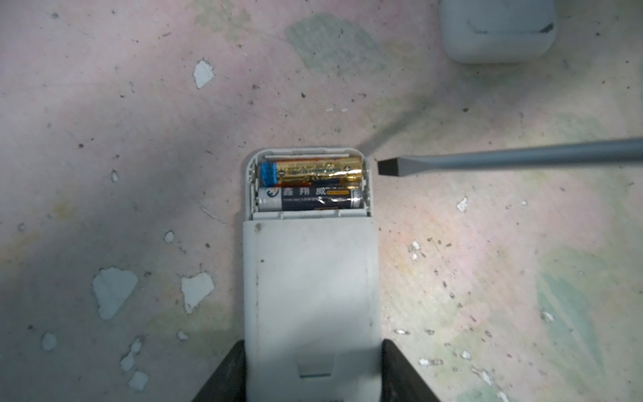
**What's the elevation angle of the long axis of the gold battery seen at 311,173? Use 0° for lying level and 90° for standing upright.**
0 degrees.

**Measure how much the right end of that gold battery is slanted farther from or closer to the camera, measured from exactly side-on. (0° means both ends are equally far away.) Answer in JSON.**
{"direction": "farther", "degrees": 3}

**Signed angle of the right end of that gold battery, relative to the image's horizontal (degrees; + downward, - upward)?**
-2

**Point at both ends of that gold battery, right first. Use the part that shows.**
362,171 and 259,174

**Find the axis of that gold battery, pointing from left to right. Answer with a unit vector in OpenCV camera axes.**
x=1.00, y=-0.03, z=0.09

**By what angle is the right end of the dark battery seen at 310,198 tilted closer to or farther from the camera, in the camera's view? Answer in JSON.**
{"direction": "farther", "degrees": 2}

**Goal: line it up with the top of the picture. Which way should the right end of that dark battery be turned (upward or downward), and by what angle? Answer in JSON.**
{"turn": "none", "degrees": 0}

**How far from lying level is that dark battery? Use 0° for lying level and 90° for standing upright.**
0 degrees.

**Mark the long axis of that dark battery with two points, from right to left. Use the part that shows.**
361,198 and 257,199

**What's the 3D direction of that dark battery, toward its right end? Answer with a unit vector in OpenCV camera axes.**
x=1.00, y=-0.01, z=0.09

